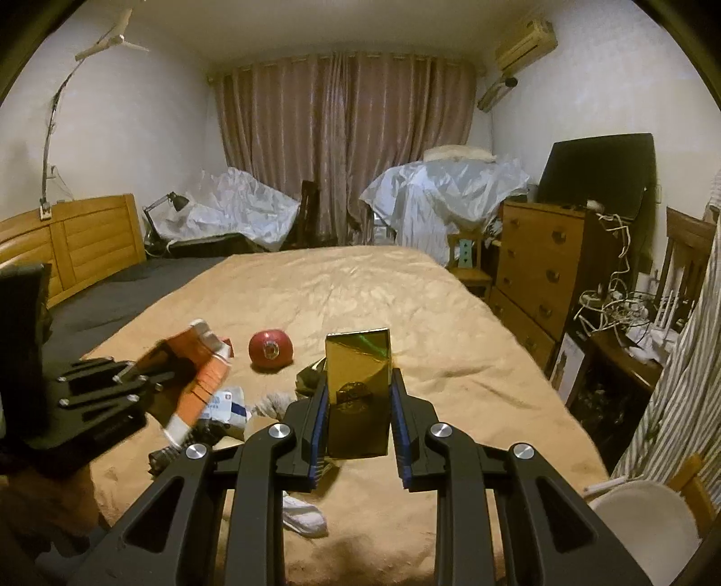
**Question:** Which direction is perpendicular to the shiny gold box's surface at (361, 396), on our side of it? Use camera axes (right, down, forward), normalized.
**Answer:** (0.03, -0.25, -0.97)

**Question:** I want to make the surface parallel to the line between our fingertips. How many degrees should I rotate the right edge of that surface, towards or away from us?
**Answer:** turn it 1 deg towards us

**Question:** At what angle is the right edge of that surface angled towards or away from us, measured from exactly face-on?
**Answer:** 2 deg away

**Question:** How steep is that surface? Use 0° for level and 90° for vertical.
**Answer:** 55 deg

